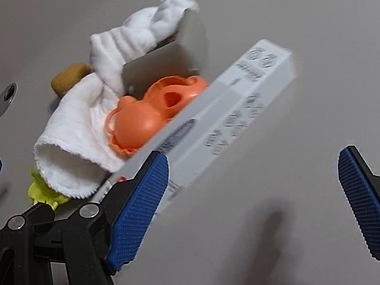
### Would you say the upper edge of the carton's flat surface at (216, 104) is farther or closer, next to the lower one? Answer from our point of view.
farther

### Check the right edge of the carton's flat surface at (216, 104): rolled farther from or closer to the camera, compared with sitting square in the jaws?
closer

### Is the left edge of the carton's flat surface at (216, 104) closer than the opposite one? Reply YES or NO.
NO

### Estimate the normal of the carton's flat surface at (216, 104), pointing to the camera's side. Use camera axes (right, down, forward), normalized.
[-0.38, -0.44, -0.81]

